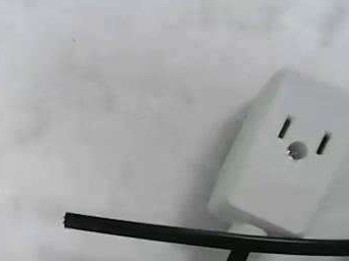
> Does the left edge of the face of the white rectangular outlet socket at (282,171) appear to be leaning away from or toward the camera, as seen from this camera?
Toward.
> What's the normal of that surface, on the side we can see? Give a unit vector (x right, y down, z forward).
[0.16, -0.22, -0.96]
